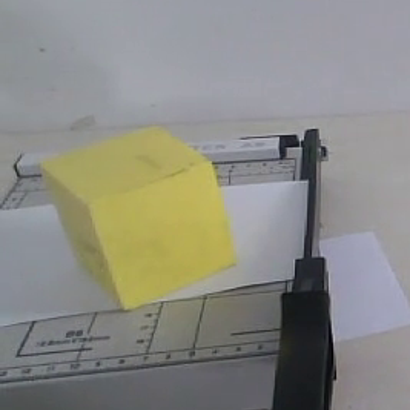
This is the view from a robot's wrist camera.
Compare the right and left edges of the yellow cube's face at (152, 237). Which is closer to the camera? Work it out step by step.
Normal (right, down, forward): x=0.43, y=0.36, z=-0.83
Result: Left
